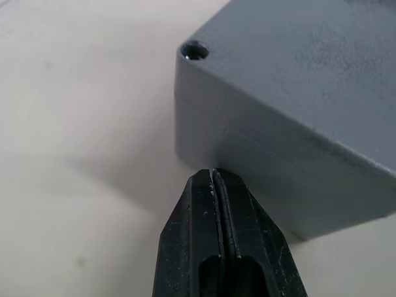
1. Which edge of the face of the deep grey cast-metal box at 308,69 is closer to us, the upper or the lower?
lower
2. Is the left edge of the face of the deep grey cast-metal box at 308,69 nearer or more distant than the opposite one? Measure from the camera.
nearer
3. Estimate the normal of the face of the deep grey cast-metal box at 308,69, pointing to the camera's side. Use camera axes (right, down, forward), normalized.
[0.09, -0.51, -0.85]
